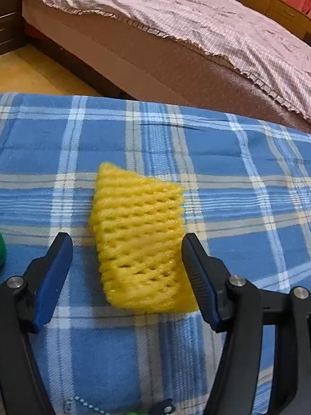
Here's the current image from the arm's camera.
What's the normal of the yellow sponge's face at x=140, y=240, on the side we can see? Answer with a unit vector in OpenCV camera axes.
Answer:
x=0.36, y=-0.44, z=-0.82
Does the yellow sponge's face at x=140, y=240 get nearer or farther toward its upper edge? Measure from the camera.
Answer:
Farther
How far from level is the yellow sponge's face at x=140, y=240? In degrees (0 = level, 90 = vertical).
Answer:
7°
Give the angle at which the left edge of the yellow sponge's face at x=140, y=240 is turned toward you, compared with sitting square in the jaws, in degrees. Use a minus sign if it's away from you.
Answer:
15
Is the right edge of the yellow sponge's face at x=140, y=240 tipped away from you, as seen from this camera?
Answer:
Yep
